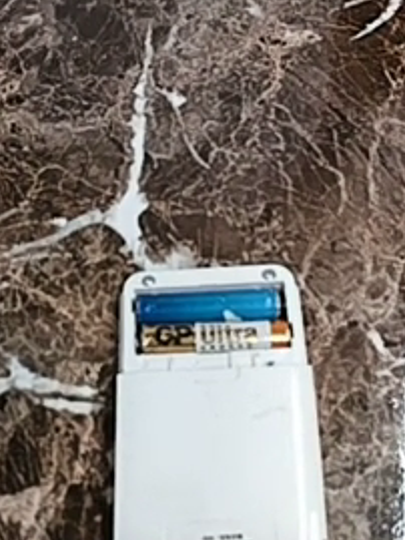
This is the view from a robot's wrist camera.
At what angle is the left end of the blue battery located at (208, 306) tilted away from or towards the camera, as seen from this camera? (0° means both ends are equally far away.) 2° away from the camera.
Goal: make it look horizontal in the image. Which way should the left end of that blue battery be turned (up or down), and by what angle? Turn it 3° up.
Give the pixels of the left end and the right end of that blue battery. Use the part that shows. (135, 310) and (282, 302)
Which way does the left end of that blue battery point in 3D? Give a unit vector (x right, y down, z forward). [-1.00, 0.06, 0.04]
